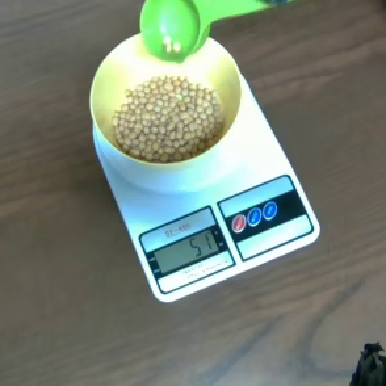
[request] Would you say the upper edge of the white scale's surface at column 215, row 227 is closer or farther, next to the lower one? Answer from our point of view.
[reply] Farther.
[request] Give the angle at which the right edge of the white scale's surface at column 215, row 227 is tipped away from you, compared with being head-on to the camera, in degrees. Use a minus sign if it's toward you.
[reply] 6
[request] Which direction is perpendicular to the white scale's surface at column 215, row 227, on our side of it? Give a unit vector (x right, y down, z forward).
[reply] (0.04, -0.24, -0.97)
